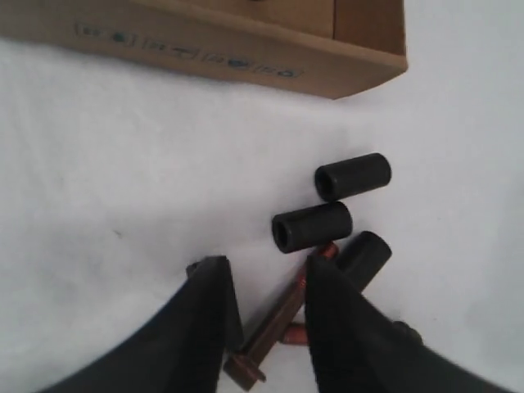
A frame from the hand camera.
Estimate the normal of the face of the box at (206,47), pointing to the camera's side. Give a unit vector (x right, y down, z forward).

(-0.07, 1.00, -0.06)

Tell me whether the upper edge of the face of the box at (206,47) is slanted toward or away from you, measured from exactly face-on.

toward me

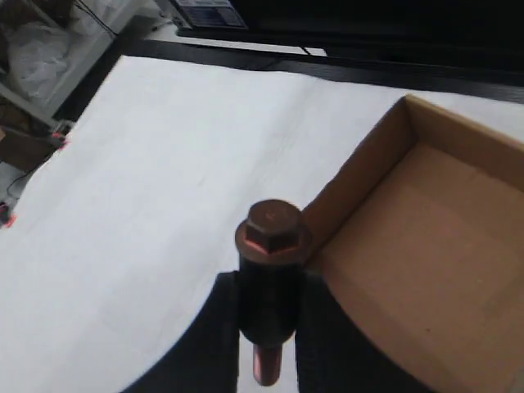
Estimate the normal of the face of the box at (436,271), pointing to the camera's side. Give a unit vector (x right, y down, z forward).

(-0.50, -0.45, -0.74)

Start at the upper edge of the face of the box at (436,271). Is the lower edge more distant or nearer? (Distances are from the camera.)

nearer

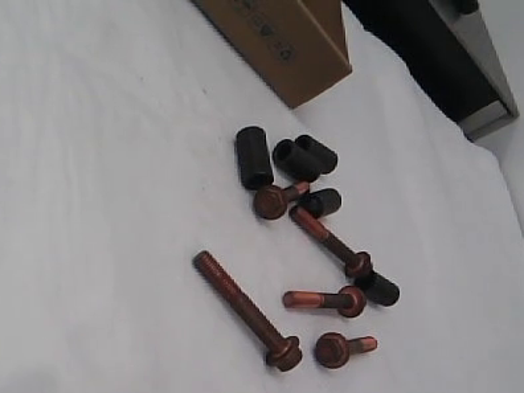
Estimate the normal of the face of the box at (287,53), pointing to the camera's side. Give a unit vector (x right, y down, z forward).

(0.01, 0.73, -0.68)

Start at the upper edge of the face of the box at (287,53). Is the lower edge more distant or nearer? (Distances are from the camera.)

more distant

